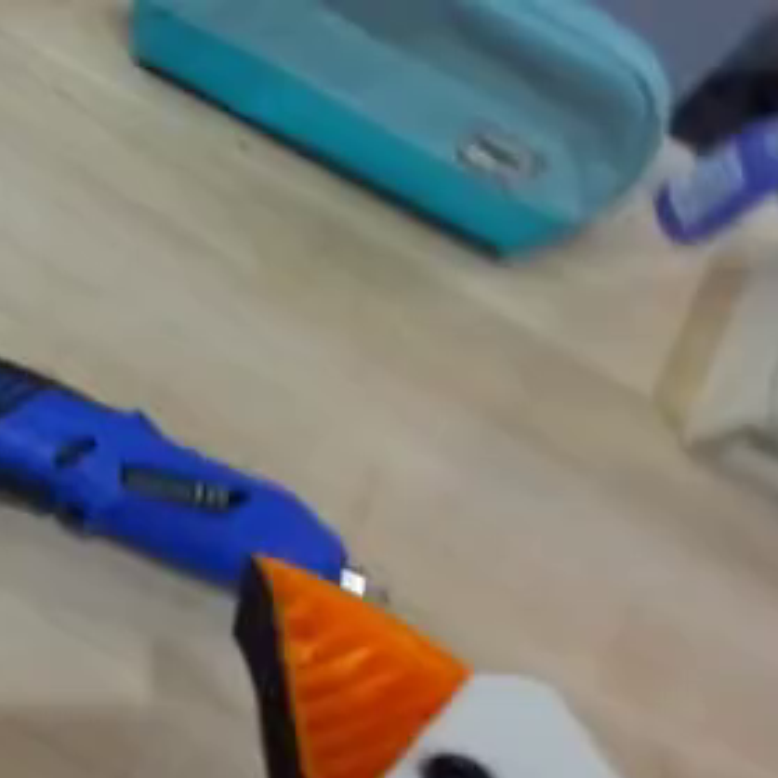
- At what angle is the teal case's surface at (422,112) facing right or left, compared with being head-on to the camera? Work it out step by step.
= Normal (right, down, forward): (-0.06, 0.55, -0.83)
Result: 1° left.
